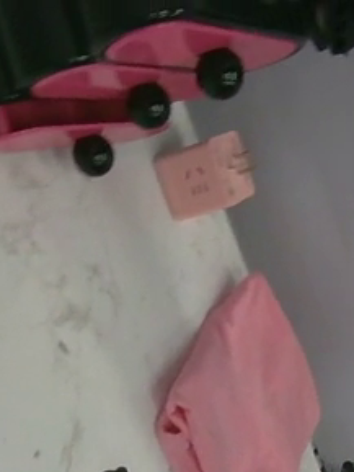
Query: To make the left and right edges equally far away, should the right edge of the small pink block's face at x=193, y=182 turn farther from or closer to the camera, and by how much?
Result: turn it 24° farther from the camera
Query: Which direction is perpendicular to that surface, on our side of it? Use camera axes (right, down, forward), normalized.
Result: [-0.42, 0.25, -0.87]
